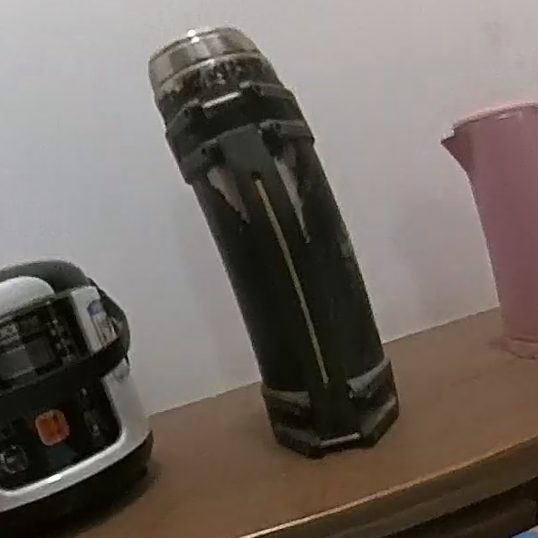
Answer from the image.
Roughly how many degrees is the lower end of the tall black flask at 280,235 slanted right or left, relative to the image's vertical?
18 degrees right
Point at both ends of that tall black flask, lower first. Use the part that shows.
333,452 and 194,30
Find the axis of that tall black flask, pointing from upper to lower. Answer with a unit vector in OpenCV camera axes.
x=0.27, y=0.96, z=0.01
